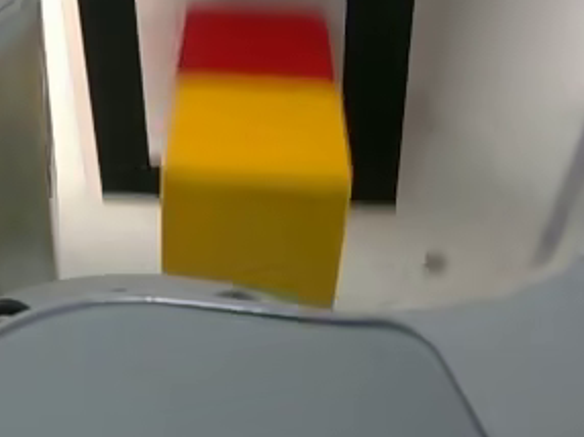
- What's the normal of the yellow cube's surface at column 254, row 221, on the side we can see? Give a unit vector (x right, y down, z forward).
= [0.03, 0.64, -0.77]
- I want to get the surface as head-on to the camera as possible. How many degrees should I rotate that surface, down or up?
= turn it up by 40 degrees
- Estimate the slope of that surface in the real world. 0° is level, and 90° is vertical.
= 2 degrees
